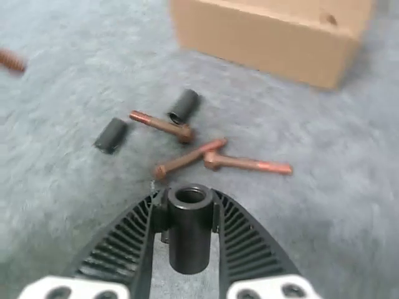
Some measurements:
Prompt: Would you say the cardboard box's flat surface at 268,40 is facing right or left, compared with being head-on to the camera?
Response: Left

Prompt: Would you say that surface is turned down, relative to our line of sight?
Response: Yes

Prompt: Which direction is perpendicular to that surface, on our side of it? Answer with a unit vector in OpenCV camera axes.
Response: x=-0.50, y=0.79, z=-0.37

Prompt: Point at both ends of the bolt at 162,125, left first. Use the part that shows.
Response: 130,113 and 194,137

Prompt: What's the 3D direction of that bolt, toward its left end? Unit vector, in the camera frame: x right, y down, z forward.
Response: x=-0.84, y=-0.33, z=0.44

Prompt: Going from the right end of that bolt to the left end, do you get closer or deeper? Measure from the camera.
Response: Deeper

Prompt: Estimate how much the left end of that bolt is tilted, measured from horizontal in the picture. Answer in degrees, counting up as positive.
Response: 20

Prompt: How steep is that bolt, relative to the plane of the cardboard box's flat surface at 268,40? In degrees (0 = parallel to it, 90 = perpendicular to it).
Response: 0 degrees

